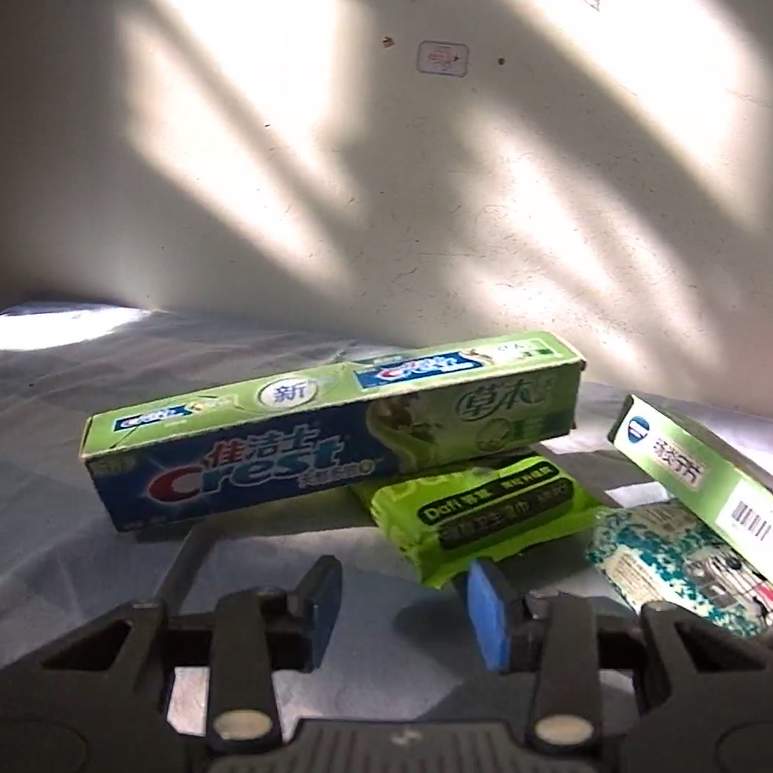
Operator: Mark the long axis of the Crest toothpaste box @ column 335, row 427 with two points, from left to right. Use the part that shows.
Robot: column 84, row 483 and column 588, row 375
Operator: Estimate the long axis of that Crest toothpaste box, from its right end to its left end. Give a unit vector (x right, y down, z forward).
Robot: x=-0.96, y=0.19, z=-0.22
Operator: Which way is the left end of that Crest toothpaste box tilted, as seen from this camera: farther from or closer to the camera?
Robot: Closer
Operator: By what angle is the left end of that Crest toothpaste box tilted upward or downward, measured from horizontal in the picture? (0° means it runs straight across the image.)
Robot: Down by 12 degrees
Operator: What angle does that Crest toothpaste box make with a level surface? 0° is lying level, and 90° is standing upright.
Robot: 8 degrees
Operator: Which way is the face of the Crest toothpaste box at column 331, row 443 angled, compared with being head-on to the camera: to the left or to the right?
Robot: Right
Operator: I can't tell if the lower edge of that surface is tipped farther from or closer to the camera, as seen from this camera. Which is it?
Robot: Farther
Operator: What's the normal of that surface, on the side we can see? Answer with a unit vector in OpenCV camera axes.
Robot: x=0.28, y=0.47, z=-0.84
